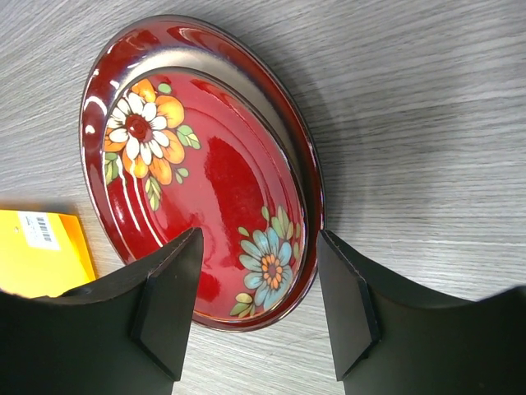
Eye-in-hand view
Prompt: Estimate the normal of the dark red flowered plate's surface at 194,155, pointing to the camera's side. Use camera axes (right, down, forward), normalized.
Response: (-0.52, 0.33, -0.79)

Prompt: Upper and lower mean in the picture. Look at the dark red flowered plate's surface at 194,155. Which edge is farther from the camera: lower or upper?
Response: The lower edge.

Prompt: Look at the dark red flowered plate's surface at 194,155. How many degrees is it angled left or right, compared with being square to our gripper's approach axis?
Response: Left by 34 deg.

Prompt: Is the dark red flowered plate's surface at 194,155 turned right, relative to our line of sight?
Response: No.

